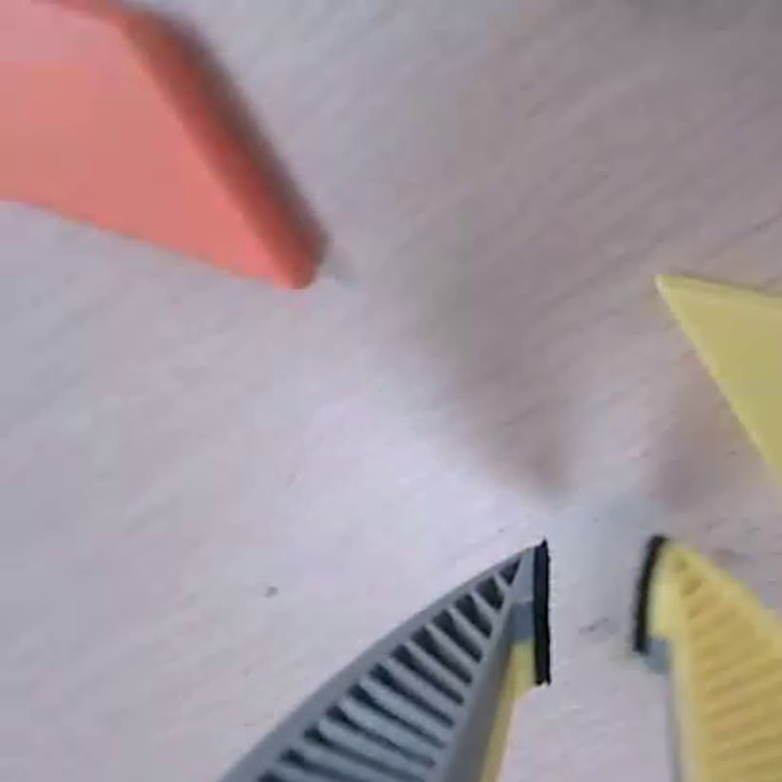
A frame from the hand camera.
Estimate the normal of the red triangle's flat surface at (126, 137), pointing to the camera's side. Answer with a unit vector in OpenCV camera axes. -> (-0.21, 0.43, -0.88)
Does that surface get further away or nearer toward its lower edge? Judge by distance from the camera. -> Further away.
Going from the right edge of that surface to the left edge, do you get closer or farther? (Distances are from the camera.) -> Farther.
